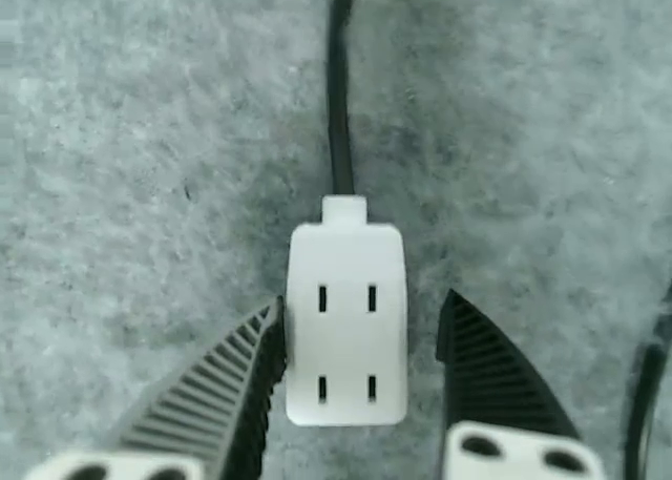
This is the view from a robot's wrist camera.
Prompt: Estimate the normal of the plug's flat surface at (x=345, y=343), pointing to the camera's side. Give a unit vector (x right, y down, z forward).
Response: [-0.01, 0.06, -1.00]

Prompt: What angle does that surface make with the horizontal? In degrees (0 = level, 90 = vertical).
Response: 5 degrees

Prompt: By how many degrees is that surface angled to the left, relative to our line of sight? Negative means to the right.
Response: 0

